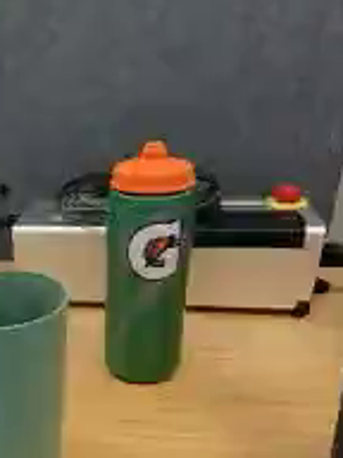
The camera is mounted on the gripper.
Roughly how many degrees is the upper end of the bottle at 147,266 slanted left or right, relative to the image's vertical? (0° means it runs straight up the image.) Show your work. Ends: upper 155,141; lower 139,382
Result: 4° right
